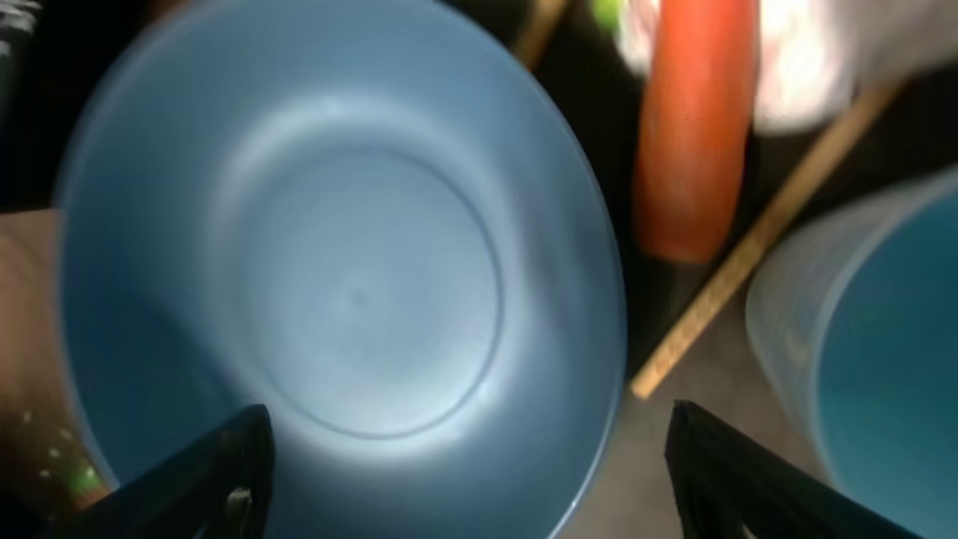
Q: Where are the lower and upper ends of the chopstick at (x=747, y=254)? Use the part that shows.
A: (x=635, y=396) and (x=888, y=75)
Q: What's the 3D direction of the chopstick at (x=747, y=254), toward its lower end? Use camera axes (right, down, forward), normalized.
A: (-0.48, 0.82, 0.32)
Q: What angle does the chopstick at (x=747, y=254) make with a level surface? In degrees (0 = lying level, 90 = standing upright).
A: 7°
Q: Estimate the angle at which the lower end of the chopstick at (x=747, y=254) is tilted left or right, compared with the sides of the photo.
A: 38° left
